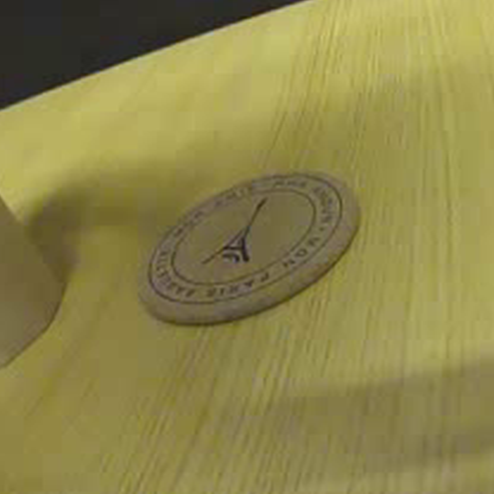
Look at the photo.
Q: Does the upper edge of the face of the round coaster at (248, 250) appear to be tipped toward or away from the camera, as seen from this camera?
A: Away from the camera.
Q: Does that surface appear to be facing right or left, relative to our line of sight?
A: Left.
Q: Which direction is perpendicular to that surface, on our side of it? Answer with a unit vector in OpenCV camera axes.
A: [-0.43, -0.74, -0.52]
